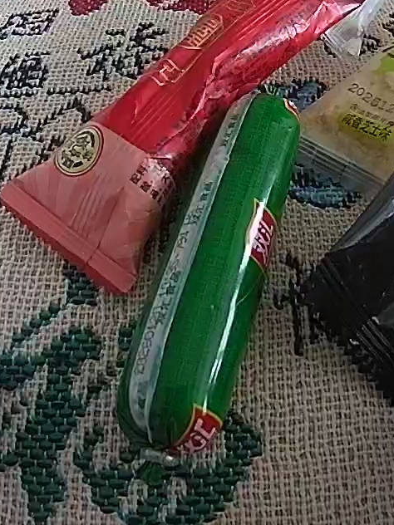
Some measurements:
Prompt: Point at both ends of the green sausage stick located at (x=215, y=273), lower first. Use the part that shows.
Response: (x=155, y=451) and (x=273, y=93)

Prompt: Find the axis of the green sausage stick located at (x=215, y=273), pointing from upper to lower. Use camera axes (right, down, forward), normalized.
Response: x=-0.30, y=0.85, z=-0.44

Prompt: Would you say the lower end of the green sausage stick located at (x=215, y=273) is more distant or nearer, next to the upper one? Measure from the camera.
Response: nearer

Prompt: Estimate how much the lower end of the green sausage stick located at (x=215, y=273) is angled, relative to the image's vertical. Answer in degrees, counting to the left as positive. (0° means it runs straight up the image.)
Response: 18

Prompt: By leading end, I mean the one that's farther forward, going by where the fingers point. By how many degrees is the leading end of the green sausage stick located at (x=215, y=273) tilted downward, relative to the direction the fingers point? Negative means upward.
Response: -41

